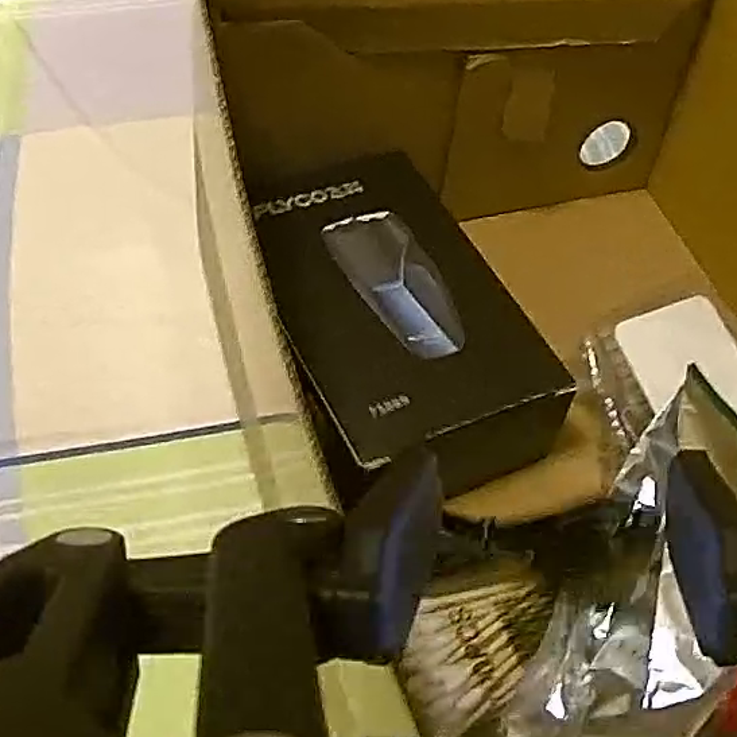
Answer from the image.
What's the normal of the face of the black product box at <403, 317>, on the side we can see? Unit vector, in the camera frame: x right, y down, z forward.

[0.10, -0.61, -0.78]

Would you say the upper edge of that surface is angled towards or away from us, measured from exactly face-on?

Away

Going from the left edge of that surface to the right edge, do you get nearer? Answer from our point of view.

No

